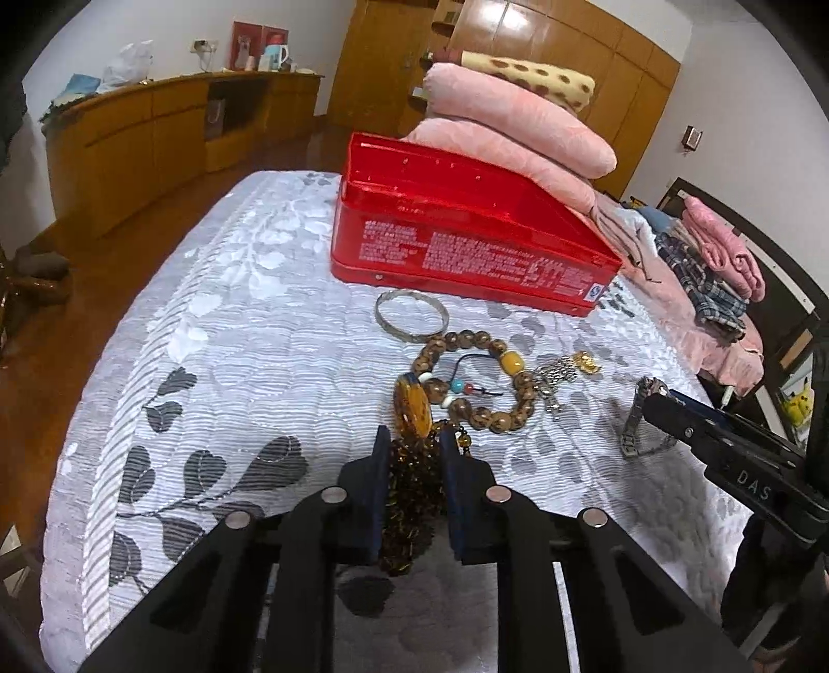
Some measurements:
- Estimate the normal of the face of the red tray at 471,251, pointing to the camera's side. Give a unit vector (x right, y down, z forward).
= x=0.15, y=0.71, z=-0.69
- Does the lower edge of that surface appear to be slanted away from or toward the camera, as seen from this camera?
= Away from the camera
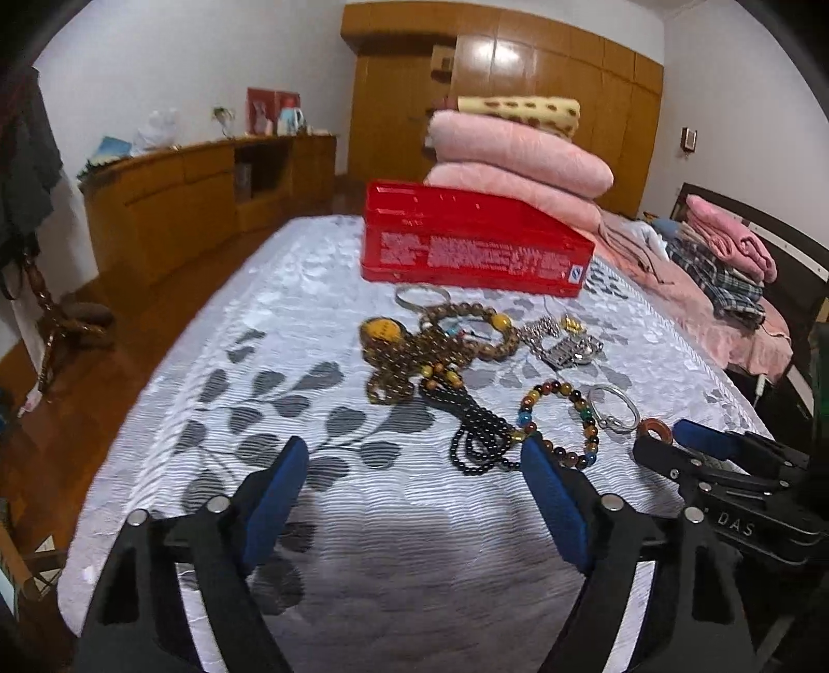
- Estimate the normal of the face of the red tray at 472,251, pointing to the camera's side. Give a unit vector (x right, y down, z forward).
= x=0.11, y=0.57, z=-0.81
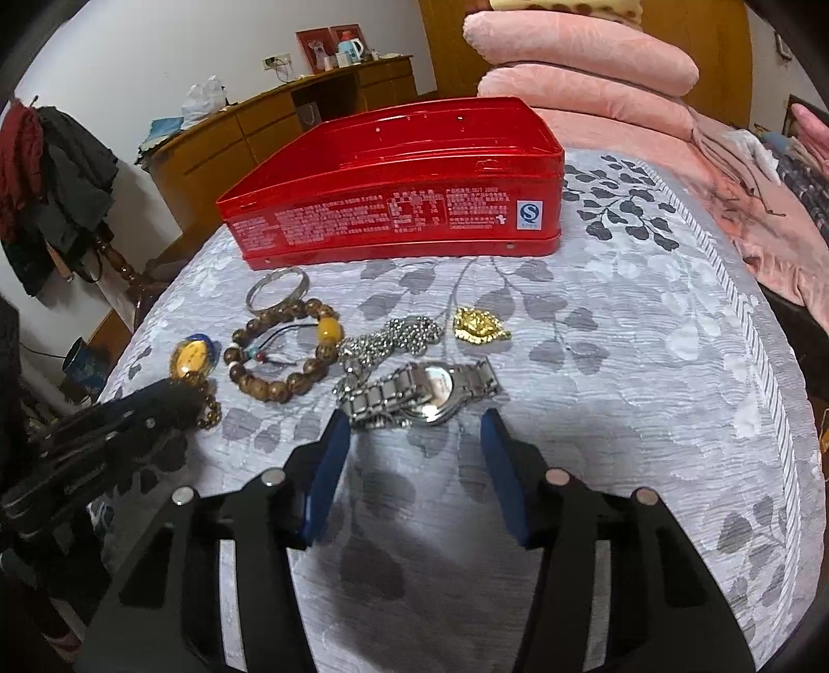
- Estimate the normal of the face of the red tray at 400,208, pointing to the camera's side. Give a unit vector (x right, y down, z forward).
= x=-0.17, y=0.77, z=-0.61
